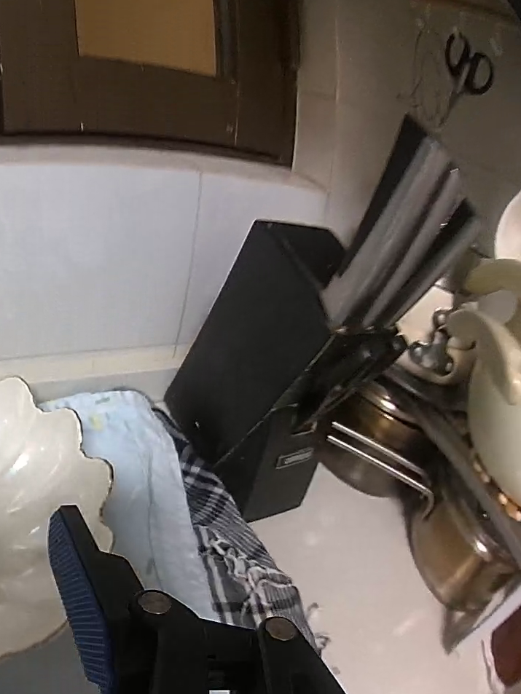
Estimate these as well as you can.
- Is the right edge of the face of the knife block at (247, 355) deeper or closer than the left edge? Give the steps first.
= Normal (right, down, forward): [-0.77, 0.08, -0.63]
Result: Closer
